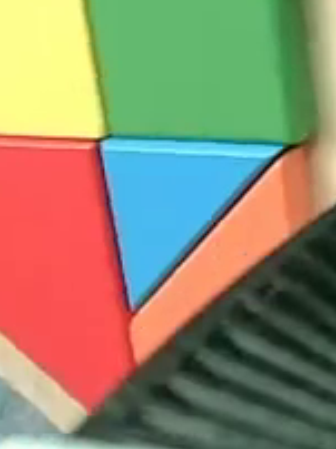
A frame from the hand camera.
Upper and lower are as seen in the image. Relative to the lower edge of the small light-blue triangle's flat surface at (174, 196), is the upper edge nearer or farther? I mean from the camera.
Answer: nearer
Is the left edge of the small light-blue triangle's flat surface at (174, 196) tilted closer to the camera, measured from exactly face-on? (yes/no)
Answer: no
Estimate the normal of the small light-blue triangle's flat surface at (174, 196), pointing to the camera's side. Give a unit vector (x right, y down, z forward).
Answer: (-0.51, 0.45, -0.74)
